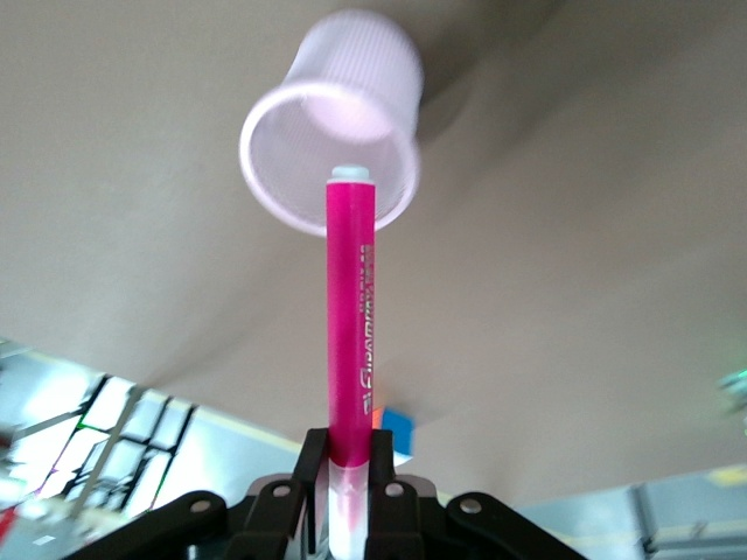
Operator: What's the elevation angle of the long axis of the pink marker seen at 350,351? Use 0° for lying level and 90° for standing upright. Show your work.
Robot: Ends: upper 350,166; lower 350,559
Axis, lower to upper (right, down, forward): [0.01, -0.99, -0.17]
Up: [-0.10, 0.77, -0.63]
Result: 40 degrees
